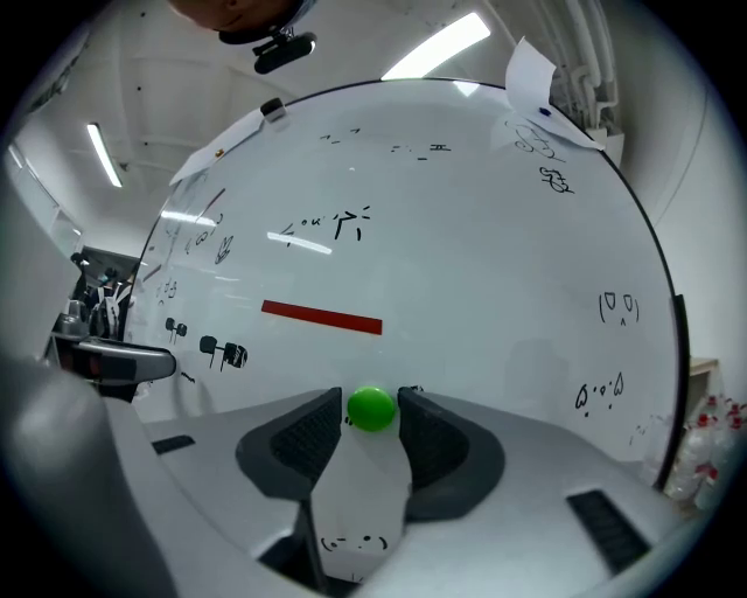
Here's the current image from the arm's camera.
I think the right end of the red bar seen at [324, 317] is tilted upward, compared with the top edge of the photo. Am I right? No
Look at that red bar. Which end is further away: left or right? Left
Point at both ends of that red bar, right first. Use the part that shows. [382, 327] and [262, 305]
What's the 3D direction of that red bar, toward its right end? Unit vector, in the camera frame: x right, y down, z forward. x=0.97, y=0.13, z=-0.20
